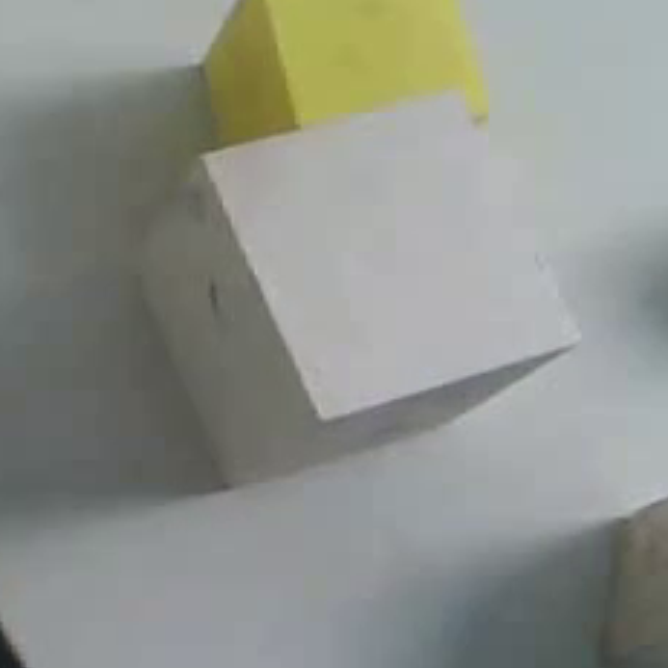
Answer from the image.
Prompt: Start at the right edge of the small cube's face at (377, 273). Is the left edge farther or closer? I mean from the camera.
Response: closer

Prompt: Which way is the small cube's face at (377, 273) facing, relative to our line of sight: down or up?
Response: up

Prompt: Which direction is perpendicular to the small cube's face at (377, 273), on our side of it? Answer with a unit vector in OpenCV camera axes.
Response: [0.35, -0.34, -0.87]

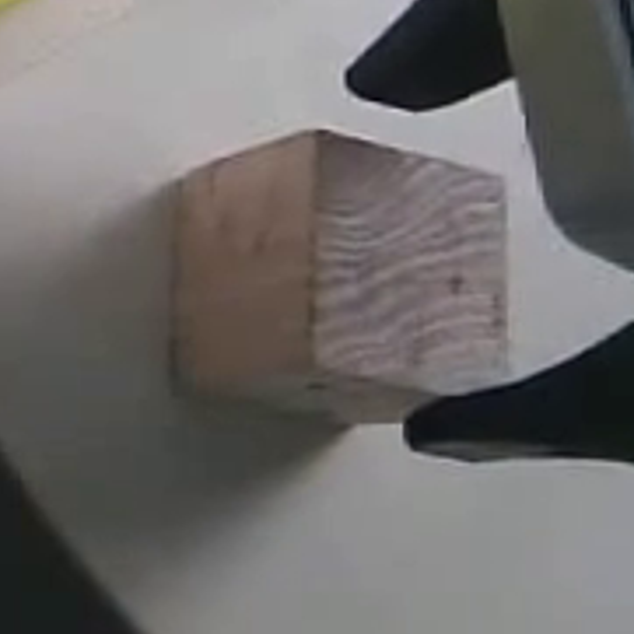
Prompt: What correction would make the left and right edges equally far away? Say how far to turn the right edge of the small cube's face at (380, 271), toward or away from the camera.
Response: turn it 39 degrees toward the camera

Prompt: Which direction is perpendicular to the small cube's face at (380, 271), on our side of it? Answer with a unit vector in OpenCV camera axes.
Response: [0.59, -0.13, -0.80]

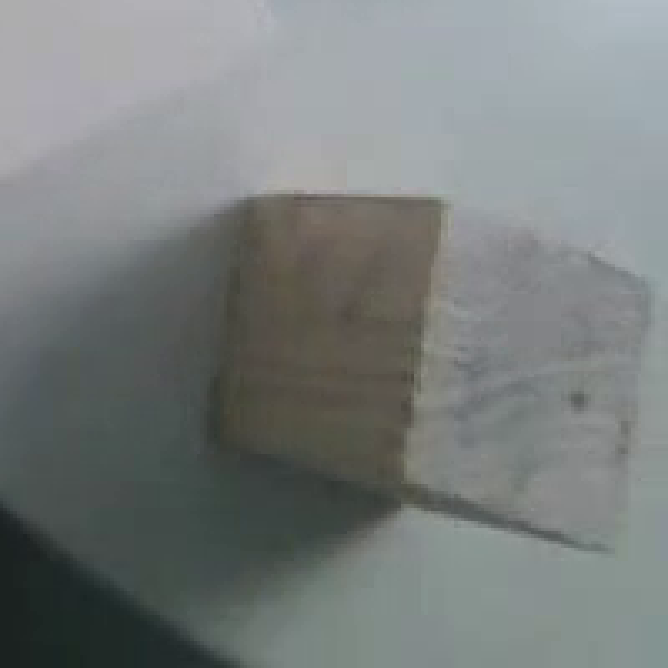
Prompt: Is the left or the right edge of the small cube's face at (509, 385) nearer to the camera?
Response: the left edge

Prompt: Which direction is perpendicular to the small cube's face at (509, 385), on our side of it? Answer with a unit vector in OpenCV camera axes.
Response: [0.65, 0.06, -0.76]

